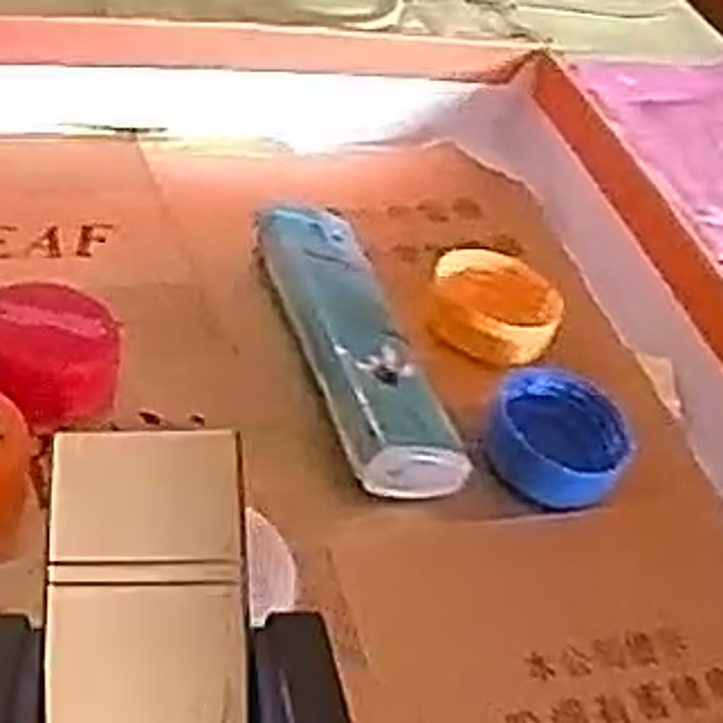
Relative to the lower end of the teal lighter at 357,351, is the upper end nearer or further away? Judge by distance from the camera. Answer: further away
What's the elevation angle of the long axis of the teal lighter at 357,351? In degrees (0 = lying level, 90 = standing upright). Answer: 3°
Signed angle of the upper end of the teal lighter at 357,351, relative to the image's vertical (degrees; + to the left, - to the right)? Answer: 25
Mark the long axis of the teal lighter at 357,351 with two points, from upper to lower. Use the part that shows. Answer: 284,197 and 427,505
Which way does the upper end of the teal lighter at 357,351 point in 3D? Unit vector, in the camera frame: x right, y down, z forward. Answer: x=-0.31, y=-0.67, z=0.67
